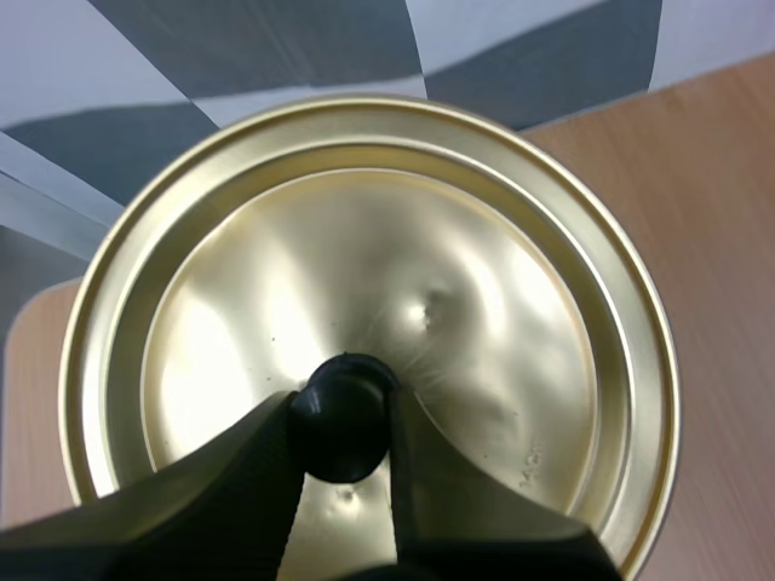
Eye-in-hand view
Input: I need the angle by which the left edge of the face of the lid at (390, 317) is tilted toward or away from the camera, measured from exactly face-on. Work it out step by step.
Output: Normal (right, down, forward): (-0.09, -0.04, -1.00)
Result: Away from the camera by 5°.
